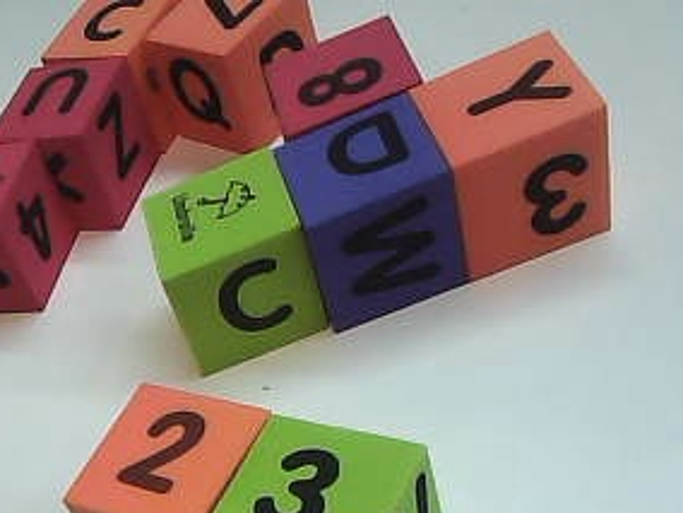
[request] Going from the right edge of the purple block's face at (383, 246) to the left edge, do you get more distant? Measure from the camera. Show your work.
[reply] Normal (right, down, forward): x=0.26, y=0.58, z=-0.77
Result: No
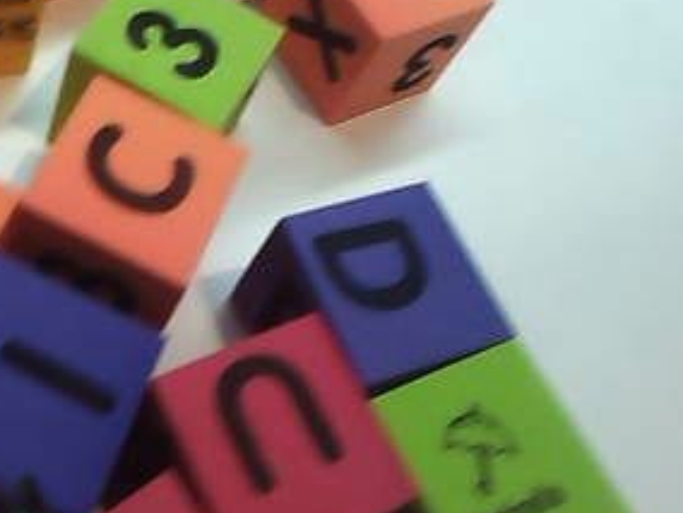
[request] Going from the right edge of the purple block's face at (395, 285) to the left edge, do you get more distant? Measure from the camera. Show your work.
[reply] Normal (right, down, forward): x=0.37, y=-0.46, z=-0.81
Result: No
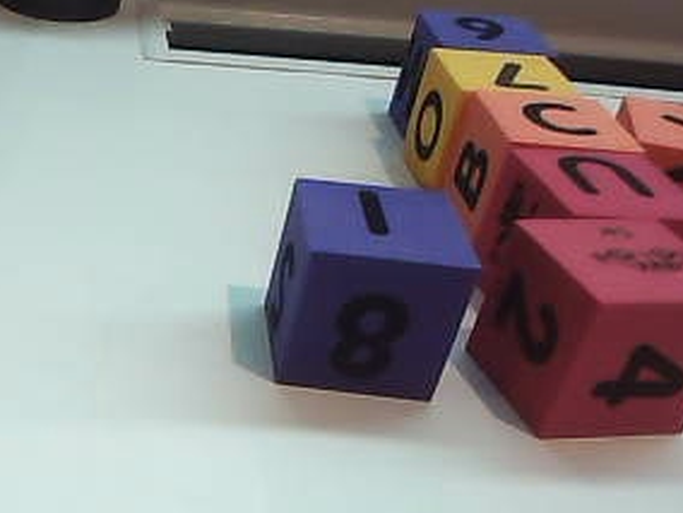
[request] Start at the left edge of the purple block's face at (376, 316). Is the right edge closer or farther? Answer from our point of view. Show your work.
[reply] Normal (right, down, forward): x=0.13, y=0.48, z=-0.87
Result: Farther
